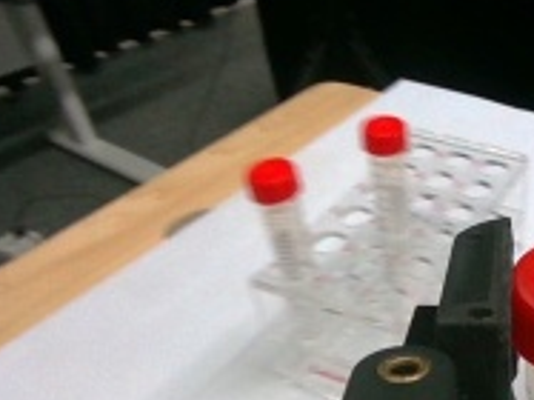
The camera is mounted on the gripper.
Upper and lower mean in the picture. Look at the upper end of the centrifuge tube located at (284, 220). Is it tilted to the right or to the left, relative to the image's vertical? left
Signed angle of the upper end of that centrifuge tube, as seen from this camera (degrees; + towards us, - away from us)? 38
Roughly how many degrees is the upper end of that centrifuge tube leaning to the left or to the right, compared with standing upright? 0 deg
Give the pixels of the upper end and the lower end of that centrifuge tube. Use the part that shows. (269, 158) and (299, 280)
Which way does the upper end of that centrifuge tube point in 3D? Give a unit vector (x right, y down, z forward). x=-0.19, y=-0.79, z=-0.58
